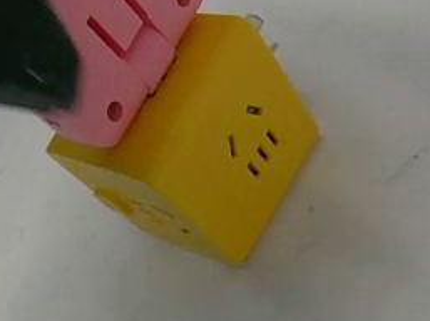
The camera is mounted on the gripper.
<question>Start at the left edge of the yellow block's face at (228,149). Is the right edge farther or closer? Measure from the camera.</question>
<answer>Farther.</answer>
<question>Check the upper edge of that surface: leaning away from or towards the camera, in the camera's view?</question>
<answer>Towards.</answer>
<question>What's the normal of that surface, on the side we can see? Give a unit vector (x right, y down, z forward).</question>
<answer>x=0.71, y=0.18, z=-0.68</answer>
